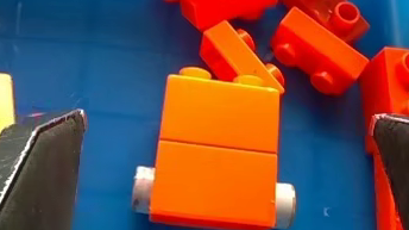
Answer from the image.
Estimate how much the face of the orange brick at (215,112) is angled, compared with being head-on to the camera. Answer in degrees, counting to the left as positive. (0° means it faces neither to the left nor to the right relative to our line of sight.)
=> -8
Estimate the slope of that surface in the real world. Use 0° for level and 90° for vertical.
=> 5 degrees
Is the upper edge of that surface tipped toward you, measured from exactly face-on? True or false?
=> false
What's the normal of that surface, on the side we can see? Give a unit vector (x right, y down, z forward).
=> (0.11, -0.27, -0.96)
